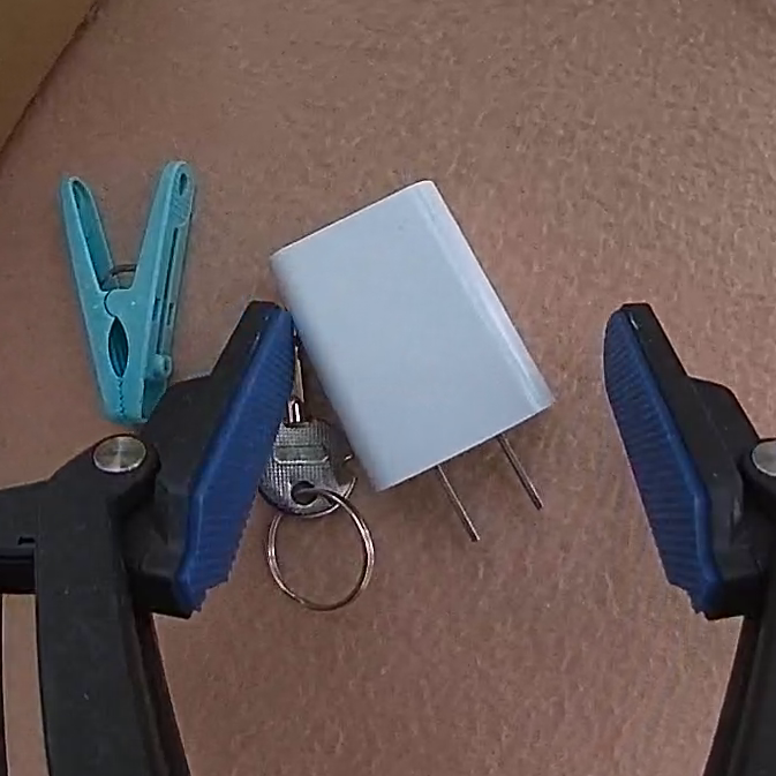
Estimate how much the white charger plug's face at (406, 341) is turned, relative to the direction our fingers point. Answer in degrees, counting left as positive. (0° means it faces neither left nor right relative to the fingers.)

2

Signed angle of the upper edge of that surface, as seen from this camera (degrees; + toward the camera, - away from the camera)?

-5

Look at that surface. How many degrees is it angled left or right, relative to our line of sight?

Left by 5 degrees.

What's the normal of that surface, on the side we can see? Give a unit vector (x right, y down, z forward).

x=-0.11, y=-0.02, z=-0.99

